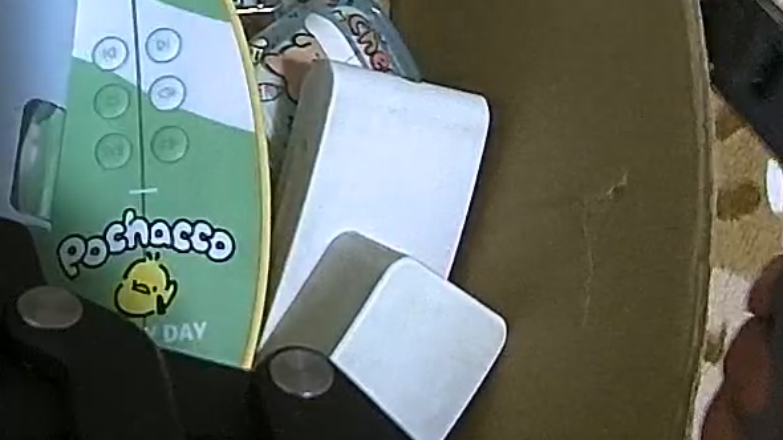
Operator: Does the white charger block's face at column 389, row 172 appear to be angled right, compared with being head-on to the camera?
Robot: Yes.
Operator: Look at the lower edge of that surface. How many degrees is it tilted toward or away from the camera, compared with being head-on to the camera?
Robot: Away by 6°.
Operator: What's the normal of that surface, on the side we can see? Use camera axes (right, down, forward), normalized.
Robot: x=0.57, y=0.14, z=-0.81
